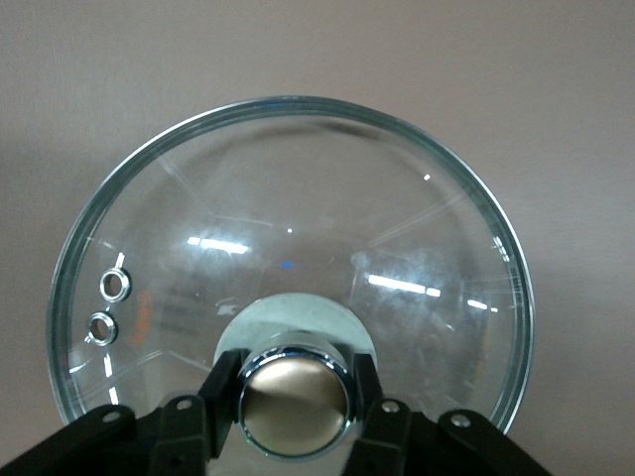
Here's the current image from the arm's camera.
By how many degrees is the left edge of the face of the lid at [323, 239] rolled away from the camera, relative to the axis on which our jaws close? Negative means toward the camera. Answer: -2
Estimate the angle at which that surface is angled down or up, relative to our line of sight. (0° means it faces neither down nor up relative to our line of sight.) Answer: 3 degrees down
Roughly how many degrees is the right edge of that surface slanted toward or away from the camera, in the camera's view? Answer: 2 degrees away from the camera
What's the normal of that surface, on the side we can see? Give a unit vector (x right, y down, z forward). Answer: [0.02, 0.05, -1.00]
